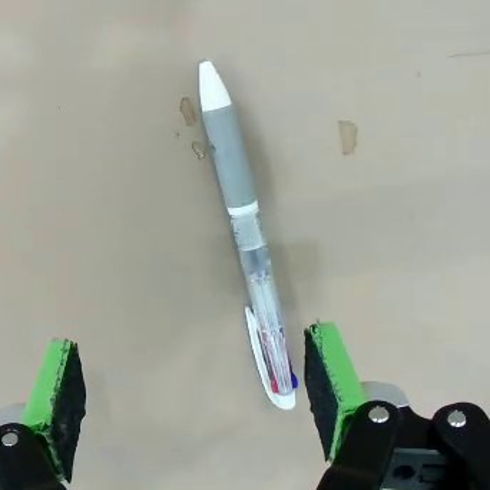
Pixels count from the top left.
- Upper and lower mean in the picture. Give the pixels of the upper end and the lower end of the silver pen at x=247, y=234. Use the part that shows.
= x=206, y=60 and x=283, y=410
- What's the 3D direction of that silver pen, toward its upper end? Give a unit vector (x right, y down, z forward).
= [-0.20, -0.90, -0.38]
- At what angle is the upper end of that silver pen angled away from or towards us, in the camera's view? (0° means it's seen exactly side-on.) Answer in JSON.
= {"direction": "towards", "degrees": 25}
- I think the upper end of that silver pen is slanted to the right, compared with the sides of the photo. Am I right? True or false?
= false
